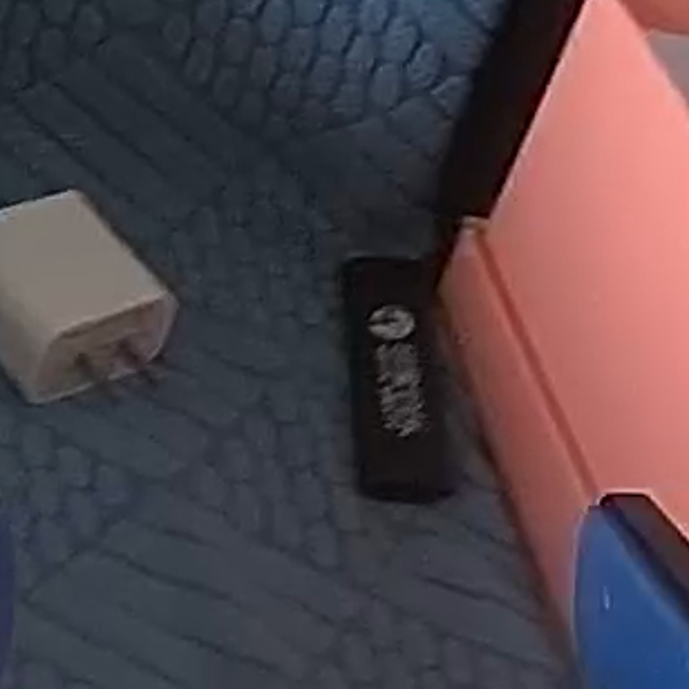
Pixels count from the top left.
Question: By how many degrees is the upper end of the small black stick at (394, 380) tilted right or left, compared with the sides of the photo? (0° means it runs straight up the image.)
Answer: left by 6°

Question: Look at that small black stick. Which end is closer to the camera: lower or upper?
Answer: lower

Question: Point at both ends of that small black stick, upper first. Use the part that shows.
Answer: (382, 253) and (406, 508)

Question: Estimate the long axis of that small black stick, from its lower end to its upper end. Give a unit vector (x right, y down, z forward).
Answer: [-0.05, -0.72, 0.69]

